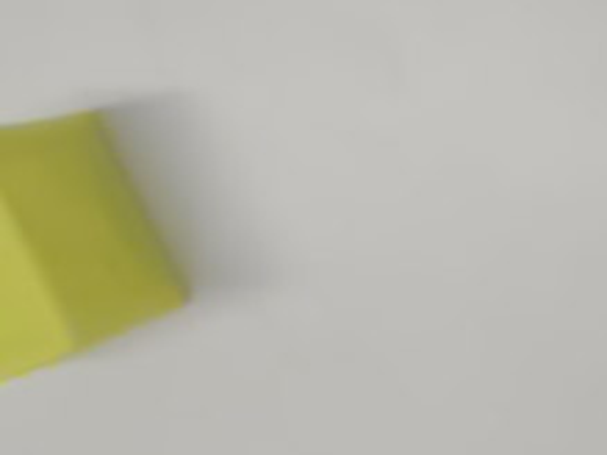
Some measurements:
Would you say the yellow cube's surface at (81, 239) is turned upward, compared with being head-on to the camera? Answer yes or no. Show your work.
Normal (right, down, forward): (0.82, -0.37, -0.44)
Result: yes
